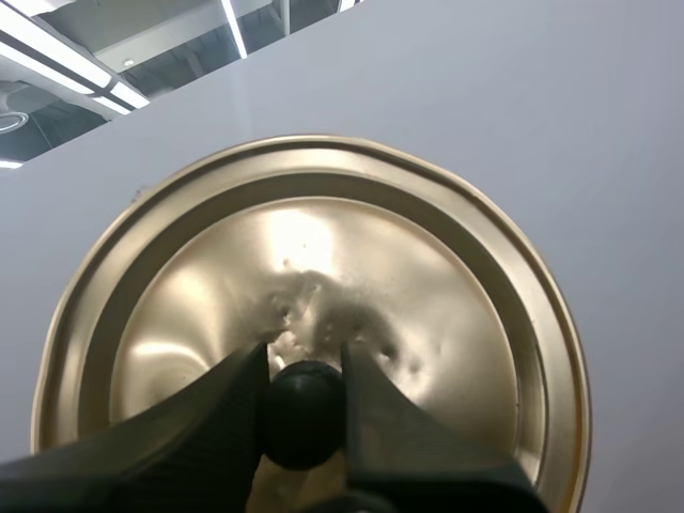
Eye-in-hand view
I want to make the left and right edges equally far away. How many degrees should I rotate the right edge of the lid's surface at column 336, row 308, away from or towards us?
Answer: turn it away from us by 3°
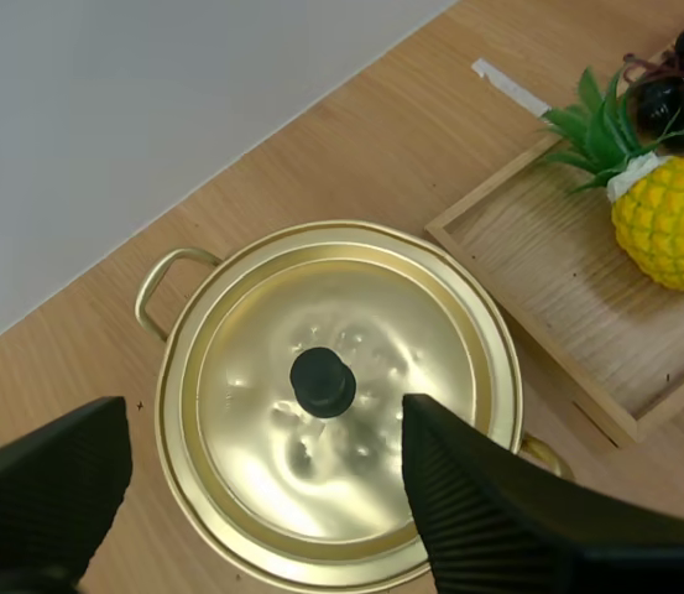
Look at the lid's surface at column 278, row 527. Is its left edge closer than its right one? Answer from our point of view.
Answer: no
